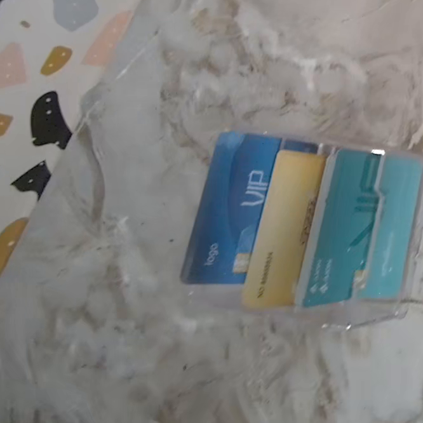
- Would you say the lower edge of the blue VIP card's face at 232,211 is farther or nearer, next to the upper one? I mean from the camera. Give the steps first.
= Normal (right, down, forward): (-0.01, 0.18, -0.98)
Result: farther
